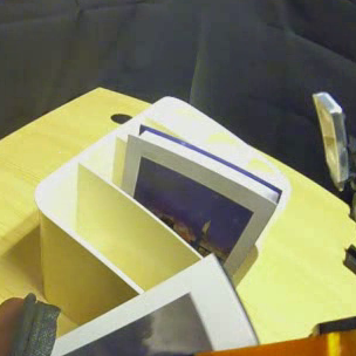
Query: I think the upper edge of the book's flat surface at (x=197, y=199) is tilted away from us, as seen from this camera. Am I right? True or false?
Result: false
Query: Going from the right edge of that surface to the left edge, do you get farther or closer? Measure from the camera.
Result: farther
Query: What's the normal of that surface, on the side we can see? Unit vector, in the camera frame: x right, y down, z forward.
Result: [-0.40, 0.45, -0.80]
